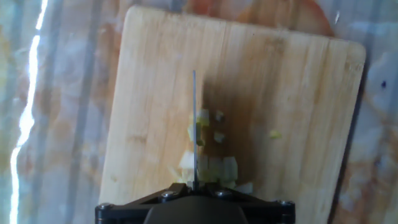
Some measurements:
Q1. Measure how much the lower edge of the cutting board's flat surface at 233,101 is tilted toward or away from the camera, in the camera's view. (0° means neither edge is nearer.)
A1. away by 5°

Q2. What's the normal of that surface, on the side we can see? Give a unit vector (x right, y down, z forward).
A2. (-0.02, 0.12, -0.99)

